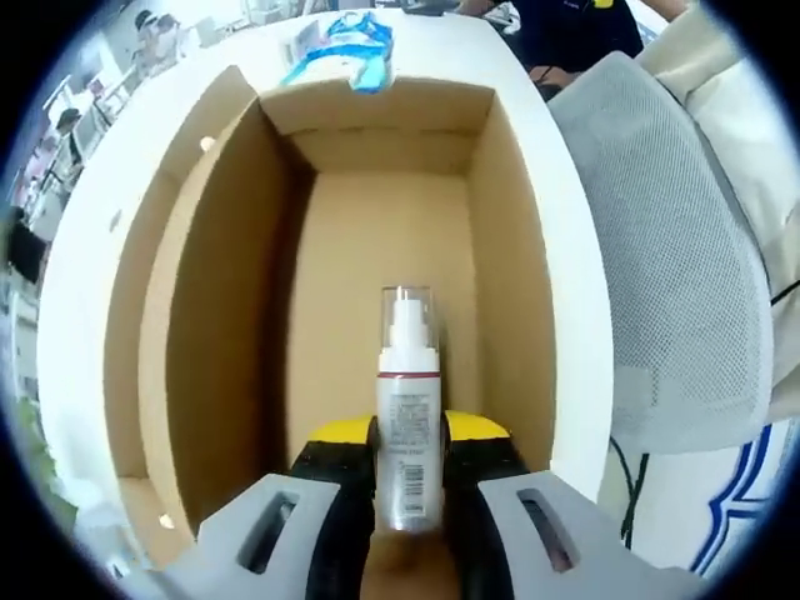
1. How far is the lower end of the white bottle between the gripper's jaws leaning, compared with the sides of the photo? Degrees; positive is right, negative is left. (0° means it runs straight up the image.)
0
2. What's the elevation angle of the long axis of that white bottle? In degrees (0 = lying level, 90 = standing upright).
9 degrees
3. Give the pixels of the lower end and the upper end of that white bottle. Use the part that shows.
(408, 532) and (409, 286)
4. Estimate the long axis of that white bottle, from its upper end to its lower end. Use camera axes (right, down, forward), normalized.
[-0.02, 0.92, -0.40]
